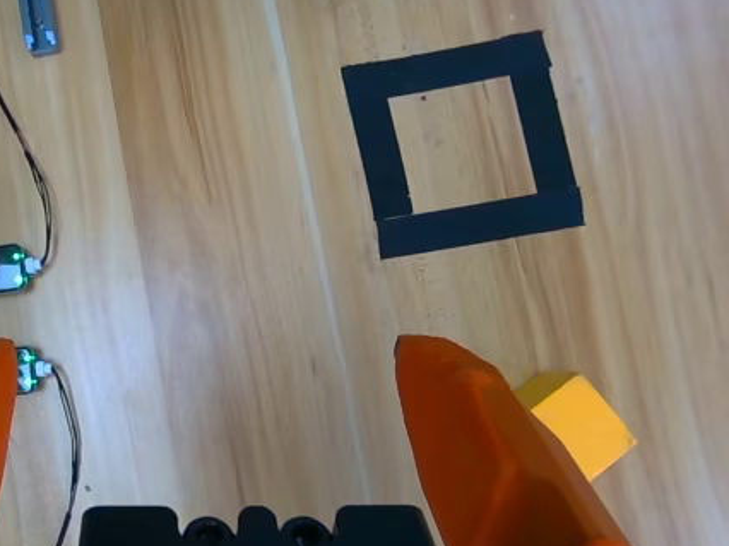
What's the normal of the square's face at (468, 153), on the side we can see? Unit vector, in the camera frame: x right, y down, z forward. [0.20, -0.14, -0.97]
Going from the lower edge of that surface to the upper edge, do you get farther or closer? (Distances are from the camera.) Farther.
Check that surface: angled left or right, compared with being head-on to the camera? Right.
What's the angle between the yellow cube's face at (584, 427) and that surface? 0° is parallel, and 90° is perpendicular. 1°.
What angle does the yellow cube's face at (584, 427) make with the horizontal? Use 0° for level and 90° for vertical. 1°.
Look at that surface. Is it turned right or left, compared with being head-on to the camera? Right.
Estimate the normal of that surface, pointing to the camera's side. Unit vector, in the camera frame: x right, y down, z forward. [0.19, -0.12, -0.97]
